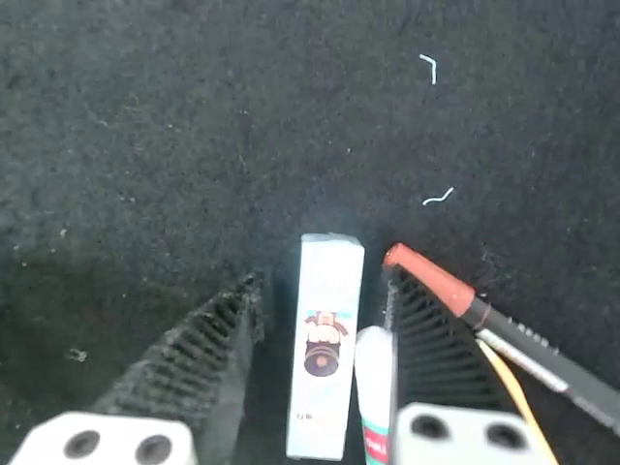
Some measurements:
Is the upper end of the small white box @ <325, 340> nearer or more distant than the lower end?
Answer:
Nearer
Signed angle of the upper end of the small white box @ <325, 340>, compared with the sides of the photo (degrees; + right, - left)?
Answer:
6
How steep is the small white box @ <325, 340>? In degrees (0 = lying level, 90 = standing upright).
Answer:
1 degree
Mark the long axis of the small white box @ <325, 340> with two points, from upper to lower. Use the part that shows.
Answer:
<335, 234> and <313, 460>
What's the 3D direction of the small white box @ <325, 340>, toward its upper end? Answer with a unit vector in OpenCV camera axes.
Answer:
[0.09, -0.98, -0.18]
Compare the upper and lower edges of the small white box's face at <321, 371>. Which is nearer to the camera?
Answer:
Upper
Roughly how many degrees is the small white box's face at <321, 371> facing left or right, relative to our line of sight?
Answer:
1 degree right
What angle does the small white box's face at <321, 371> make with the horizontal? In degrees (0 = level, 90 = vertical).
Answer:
2 degrees
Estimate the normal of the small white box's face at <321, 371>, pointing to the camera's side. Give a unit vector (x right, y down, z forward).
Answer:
[0.00, 0.19, -0.98]
